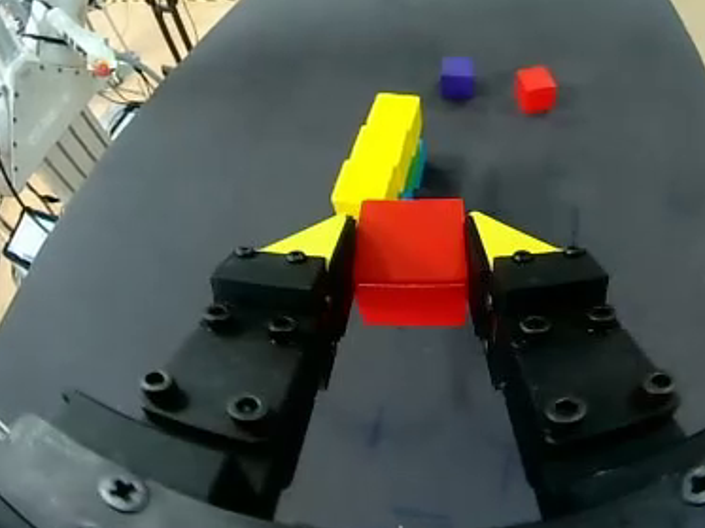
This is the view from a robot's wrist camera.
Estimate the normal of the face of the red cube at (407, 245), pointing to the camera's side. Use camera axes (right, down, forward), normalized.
x=-0.15, y=-0.52, z=-0.84
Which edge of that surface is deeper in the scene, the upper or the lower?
Upper
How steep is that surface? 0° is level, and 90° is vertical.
9°
